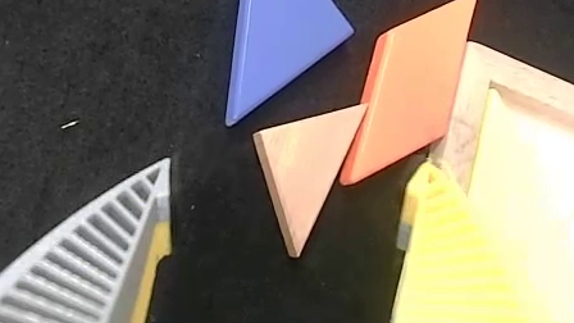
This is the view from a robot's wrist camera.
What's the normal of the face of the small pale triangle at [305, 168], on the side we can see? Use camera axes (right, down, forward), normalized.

[0.37, -0.02, -0.93]

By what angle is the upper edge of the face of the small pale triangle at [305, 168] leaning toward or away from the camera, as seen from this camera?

1 degree away from the camera

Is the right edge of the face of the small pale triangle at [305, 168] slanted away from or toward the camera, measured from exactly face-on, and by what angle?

23 degrees away from the camera

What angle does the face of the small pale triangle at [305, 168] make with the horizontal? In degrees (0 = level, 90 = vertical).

5 degrees

